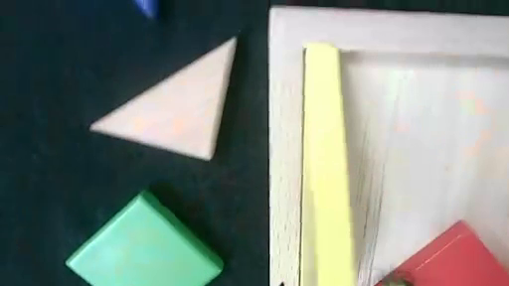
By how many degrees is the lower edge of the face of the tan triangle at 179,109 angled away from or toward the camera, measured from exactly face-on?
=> Away by 7°
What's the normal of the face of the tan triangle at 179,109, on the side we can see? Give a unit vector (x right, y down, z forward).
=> [-0.05, 0.19, -0.98]
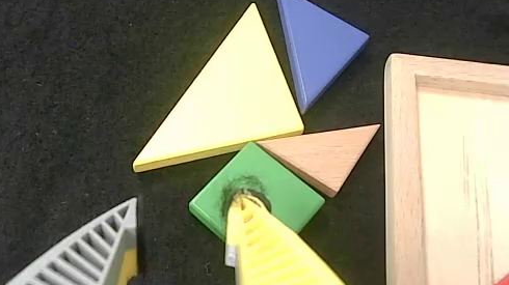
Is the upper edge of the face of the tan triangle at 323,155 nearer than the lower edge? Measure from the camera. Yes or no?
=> No
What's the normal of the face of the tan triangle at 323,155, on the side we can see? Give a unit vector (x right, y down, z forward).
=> [0.21, -0.43, -0.88]
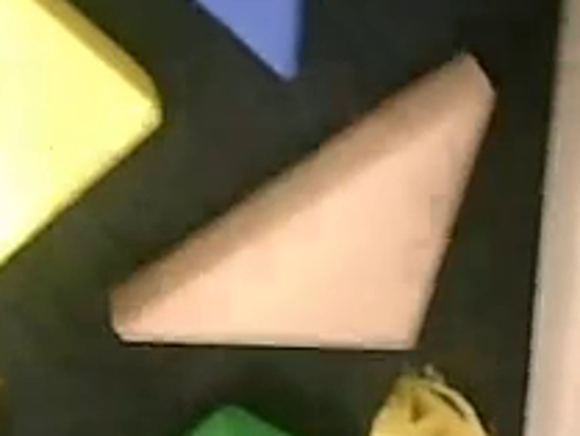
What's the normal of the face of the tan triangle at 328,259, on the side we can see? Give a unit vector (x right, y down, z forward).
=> [0.20, 0.61, -0.77]
